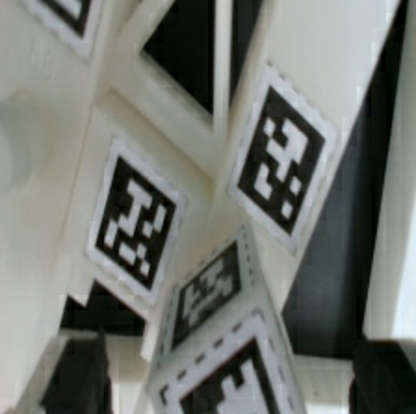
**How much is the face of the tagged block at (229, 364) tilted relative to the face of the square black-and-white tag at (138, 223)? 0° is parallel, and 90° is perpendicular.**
4°

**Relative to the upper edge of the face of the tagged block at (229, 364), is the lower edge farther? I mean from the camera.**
yes

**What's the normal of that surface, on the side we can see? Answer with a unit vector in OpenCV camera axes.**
x=-0.02, y=0.26, z=-0.97

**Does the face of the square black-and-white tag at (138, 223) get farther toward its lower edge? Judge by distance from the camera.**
yes

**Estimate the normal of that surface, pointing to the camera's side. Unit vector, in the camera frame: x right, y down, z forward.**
x=0.00, y=0.32, z=-0.95

